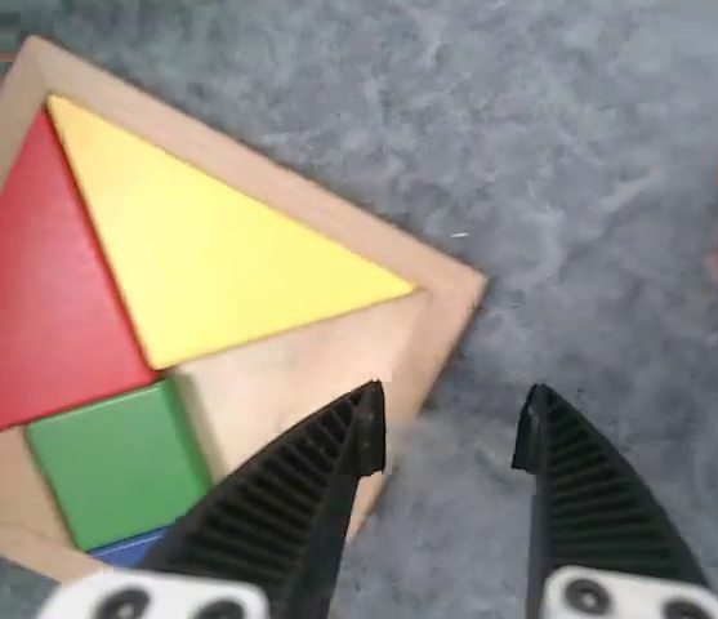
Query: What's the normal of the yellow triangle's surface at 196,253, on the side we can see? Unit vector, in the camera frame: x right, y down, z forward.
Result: [0.02, 0.11, -0.99]
